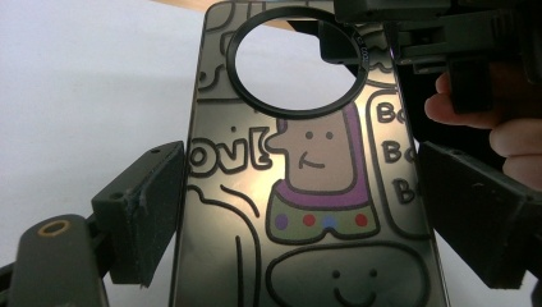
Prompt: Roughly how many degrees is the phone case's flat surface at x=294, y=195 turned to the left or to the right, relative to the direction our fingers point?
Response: left by 2°

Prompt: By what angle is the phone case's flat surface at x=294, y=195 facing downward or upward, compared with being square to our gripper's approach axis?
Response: up by 41°

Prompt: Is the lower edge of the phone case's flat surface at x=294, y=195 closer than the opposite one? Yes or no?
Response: yes

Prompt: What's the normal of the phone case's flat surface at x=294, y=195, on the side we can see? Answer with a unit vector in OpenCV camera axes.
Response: (-0.02, -0.40, -0.92)

